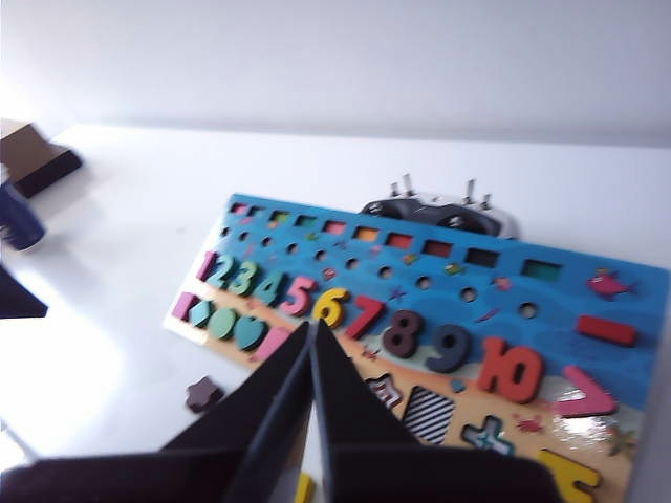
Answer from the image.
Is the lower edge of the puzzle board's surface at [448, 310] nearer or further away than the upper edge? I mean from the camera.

nearer

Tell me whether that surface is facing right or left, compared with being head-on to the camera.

left

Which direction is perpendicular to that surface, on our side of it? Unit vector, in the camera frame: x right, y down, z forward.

[-0.50, -0.43, -0.75]

